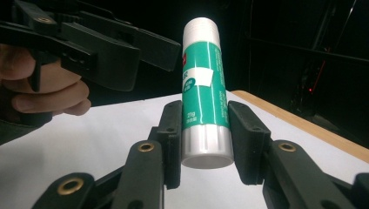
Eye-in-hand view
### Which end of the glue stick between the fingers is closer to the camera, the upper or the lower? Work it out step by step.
Ends: upper (200, 17); lower (205, 168)
Axis, lower to upper (right, down, forward): [0.02, -0.85, 0.53]
Result: lower

